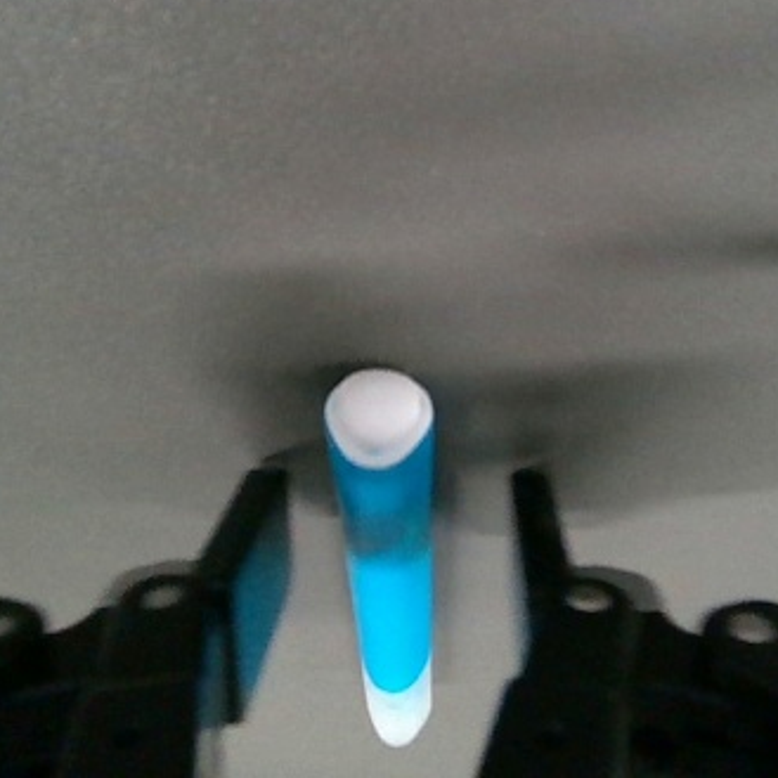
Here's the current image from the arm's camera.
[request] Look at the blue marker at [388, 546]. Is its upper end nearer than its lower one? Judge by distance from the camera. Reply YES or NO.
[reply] YES
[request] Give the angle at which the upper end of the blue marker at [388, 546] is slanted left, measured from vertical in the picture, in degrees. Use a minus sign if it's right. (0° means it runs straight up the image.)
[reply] 4
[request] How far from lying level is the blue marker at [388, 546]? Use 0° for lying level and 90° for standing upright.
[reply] 3 deg
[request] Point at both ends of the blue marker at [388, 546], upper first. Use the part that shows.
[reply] [374, 369] and [404, 745]
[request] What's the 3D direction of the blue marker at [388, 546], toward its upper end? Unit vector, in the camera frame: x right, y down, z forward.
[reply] (-0.04, -0.62, -0.78)
